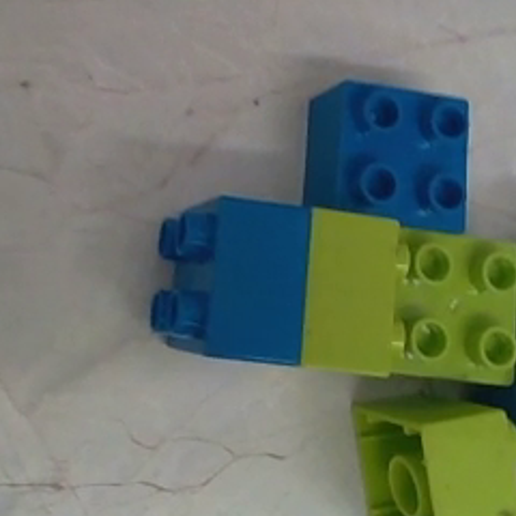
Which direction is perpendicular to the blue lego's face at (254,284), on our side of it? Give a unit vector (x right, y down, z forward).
[0.34, -0.04, -0.94]
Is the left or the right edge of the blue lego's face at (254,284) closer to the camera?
Left.
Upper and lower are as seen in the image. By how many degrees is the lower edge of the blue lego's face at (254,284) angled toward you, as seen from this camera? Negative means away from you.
1
